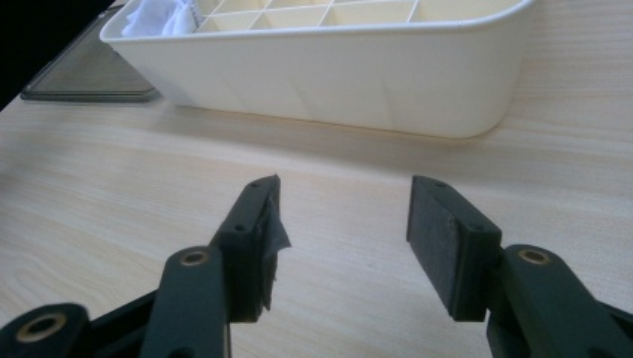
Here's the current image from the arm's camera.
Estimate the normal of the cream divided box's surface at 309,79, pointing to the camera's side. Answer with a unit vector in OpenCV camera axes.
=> (-0.36, 0.88, -0.31)
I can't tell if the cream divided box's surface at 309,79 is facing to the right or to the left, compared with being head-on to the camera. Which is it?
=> to the left
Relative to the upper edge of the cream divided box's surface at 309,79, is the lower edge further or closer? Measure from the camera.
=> further
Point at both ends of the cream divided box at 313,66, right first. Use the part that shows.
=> 520,74 and 104,60
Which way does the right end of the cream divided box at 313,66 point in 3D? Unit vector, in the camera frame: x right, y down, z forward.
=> (0.88, 0.18, -0.44)
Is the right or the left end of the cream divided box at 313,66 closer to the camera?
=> the right end
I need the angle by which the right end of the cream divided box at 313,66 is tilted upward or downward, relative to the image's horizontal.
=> 2 degrees downward
